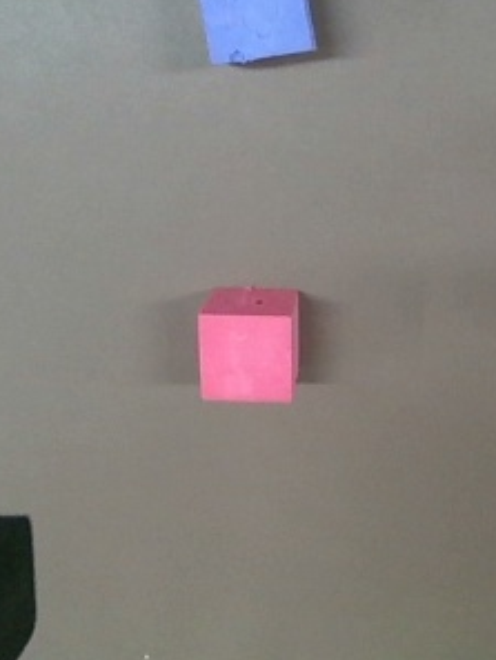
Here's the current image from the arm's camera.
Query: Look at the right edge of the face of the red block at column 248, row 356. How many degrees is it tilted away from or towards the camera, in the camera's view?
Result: 7° towards
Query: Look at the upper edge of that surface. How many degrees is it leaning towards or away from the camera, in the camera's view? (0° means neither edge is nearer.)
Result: 22° towards
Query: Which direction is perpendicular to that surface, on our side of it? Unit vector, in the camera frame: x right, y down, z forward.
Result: x=-0.12, y=0.34, z=-0.93
